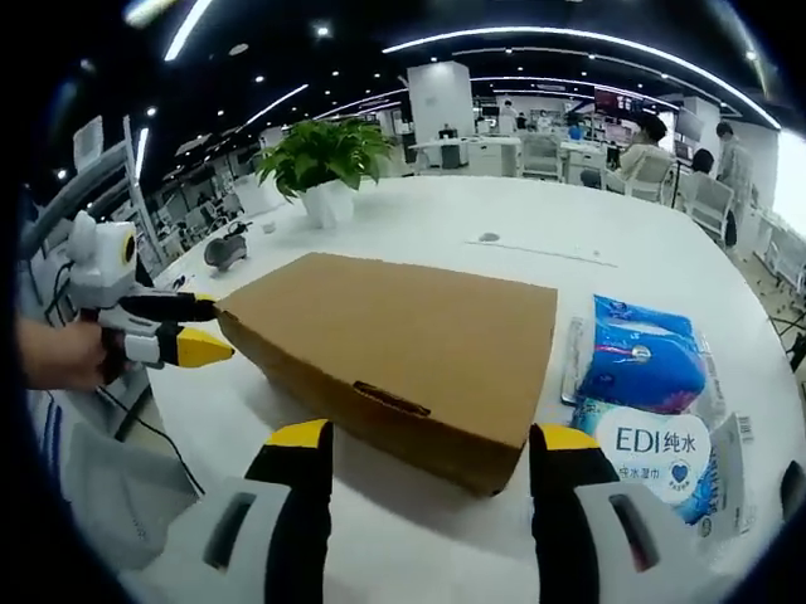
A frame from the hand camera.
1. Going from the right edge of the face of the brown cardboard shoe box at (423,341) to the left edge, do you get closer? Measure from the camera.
No
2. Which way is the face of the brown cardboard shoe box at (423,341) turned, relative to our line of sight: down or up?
Up
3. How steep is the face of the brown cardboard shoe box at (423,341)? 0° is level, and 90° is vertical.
8°
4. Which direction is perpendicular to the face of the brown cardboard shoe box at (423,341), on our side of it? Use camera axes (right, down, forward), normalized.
(-0.14, -0.86, -0.49)
